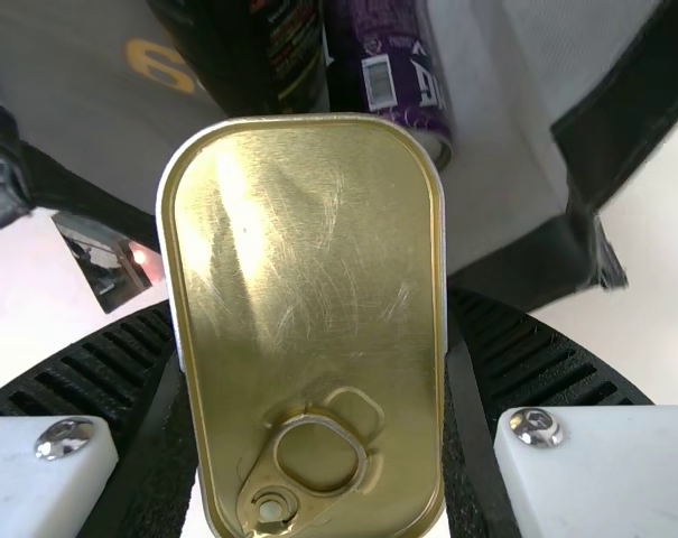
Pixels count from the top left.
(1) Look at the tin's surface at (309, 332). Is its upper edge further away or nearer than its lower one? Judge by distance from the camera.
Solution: nearer
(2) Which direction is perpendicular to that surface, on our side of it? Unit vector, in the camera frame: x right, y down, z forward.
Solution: (0.05, 0.10, -0.99)
